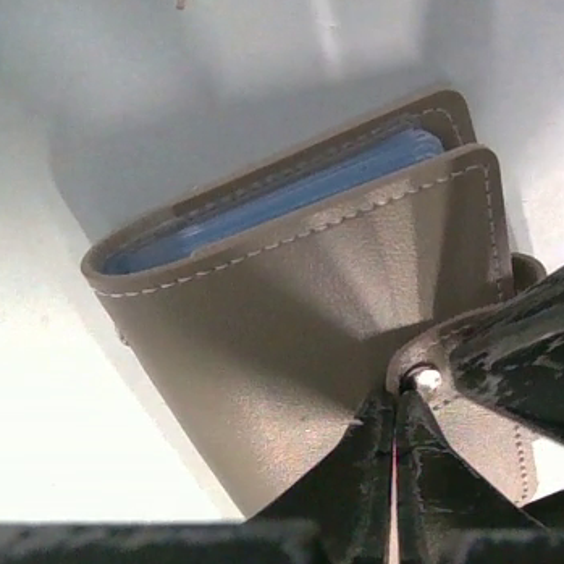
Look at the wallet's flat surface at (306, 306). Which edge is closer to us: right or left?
the left edge
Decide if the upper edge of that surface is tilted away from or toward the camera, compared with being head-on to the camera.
toward the camera
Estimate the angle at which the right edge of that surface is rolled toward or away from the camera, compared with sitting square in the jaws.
away from the camera by 22 deg
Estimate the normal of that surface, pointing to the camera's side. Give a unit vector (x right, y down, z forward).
x=0.24, y=0.45, z=-0.86
